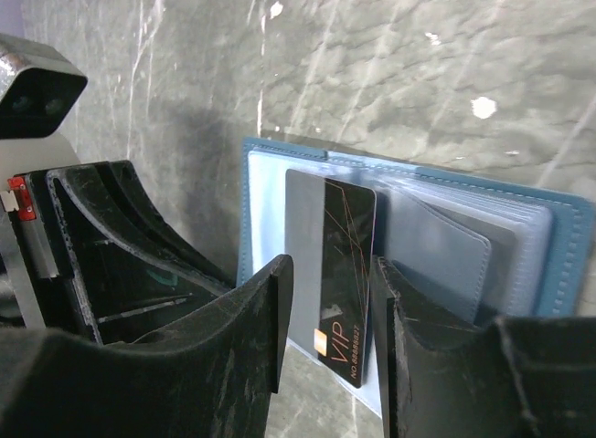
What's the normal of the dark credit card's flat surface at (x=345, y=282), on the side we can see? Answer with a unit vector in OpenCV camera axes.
x=-0.75, y=0.15, z=-0.64
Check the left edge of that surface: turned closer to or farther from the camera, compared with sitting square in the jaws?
Farther from the camera.
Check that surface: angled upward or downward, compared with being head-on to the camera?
Downward.
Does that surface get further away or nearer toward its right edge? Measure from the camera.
Nearer.
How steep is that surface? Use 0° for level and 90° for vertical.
2°.
